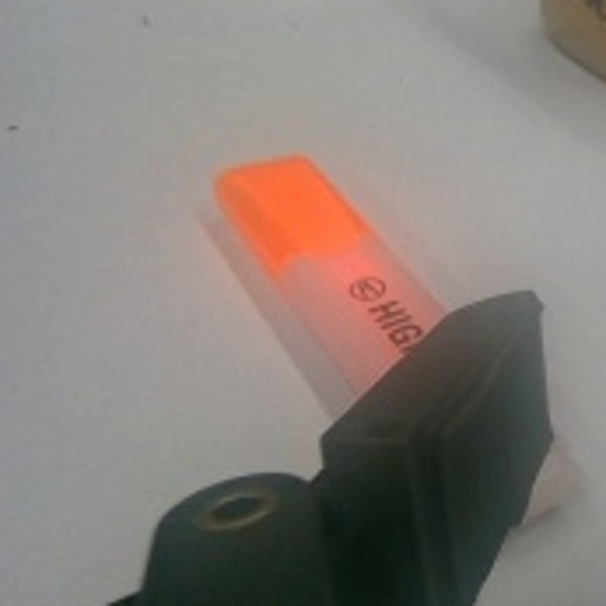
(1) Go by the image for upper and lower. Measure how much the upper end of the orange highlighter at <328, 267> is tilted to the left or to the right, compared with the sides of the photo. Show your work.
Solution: Ends: upper <246, 160>; lower <402, 364>
Result: left by 37 degrees
